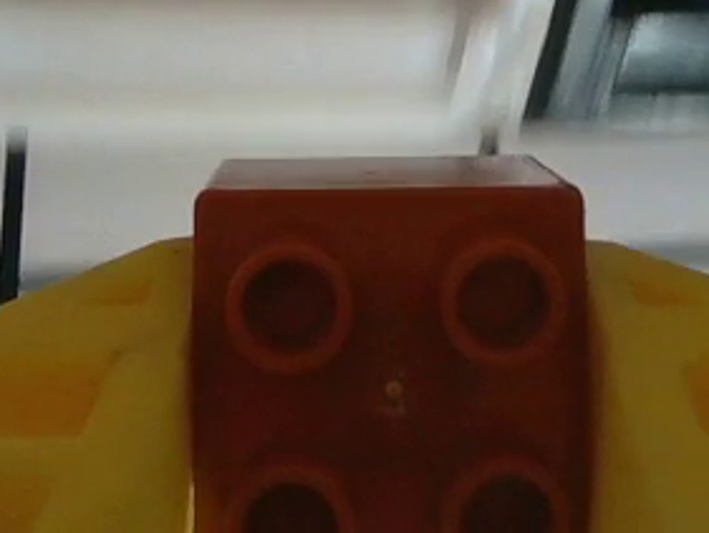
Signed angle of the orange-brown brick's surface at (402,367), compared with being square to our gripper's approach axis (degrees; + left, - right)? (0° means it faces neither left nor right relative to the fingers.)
-4
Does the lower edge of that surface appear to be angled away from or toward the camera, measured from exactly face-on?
away
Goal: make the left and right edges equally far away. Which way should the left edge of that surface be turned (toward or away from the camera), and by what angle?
turn it away from the camera by 5 degrees
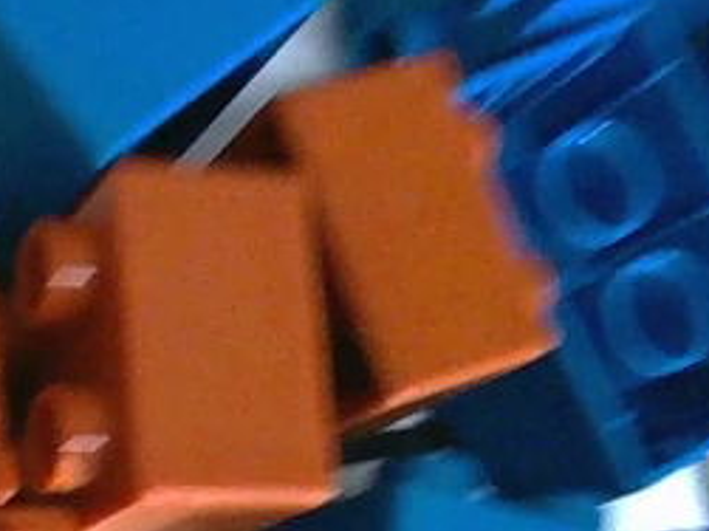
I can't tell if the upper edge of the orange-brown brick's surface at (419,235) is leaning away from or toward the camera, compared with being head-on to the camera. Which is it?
away
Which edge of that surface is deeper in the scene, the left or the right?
right
